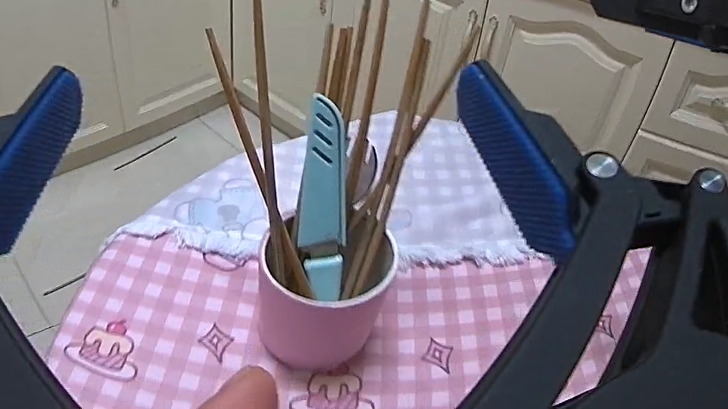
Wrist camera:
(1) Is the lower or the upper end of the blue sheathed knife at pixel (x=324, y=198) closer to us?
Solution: the upper end
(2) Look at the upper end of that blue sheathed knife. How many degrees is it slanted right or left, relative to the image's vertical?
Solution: 2° right
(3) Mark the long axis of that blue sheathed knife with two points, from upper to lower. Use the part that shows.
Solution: (x=328, y=93) and (x=319, y=302)
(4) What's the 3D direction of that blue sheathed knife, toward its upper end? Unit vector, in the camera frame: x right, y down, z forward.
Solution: [0.03, -0.95, -0.32]
